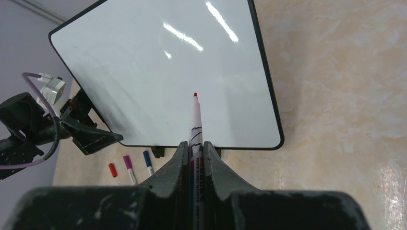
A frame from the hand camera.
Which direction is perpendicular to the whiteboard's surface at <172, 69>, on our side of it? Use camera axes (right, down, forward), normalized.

x=-0.41, y=0.57, z=-0.71

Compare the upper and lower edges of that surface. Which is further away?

Lower.

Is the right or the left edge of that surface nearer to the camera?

Right.

